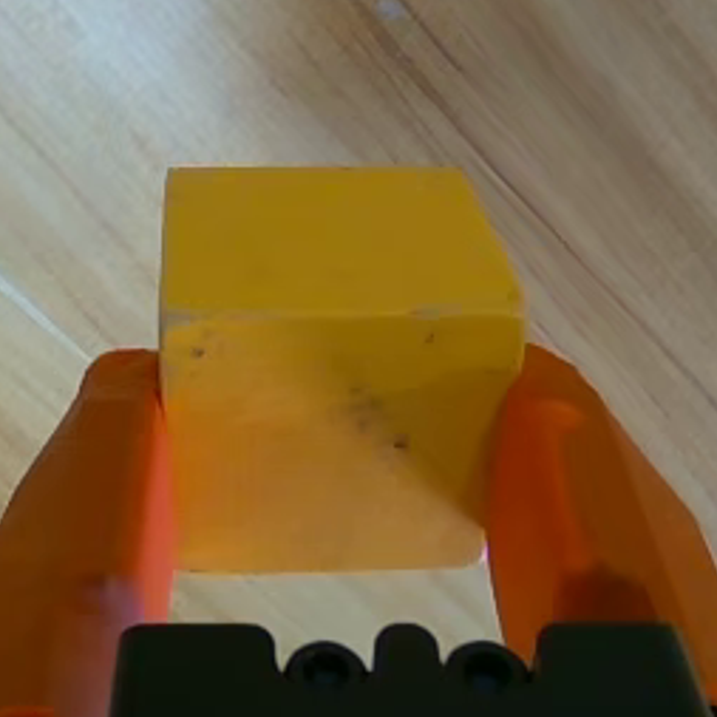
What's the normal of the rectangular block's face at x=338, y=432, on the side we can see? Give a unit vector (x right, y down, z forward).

(0.08, 0.59, -0.81)

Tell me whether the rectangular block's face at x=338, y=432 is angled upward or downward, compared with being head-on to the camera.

down

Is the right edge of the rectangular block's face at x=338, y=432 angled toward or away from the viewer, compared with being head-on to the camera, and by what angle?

5° away

